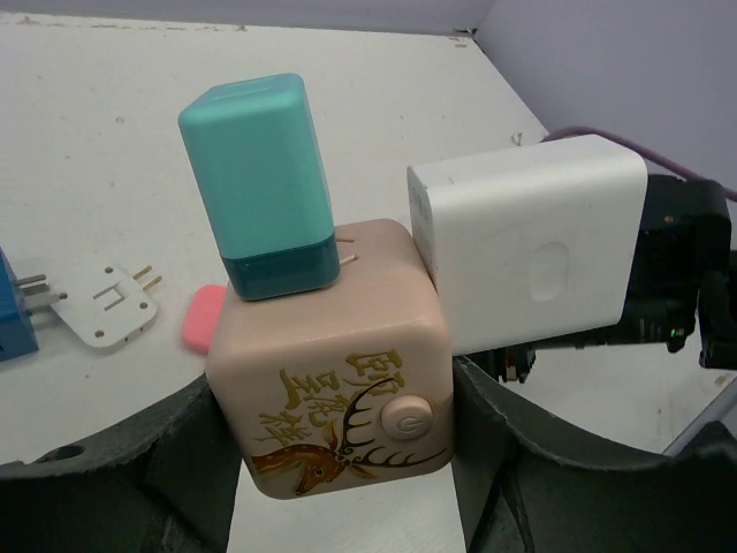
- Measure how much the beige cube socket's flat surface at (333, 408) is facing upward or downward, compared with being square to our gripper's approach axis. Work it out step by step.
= Normal (right, down, forward): [0.09, 0.45, -0.89]
Fingers: [0.00, -0.74, 0.67]
Result: 21 deg up.
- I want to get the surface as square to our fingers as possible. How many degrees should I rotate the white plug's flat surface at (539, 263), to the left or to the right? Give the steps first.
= Normal (right, down, forward): [0.10, 0.43, -0.90]
Fingers: [0.00, -0.74, 0.67]
Result: Turn it 6 deg left.
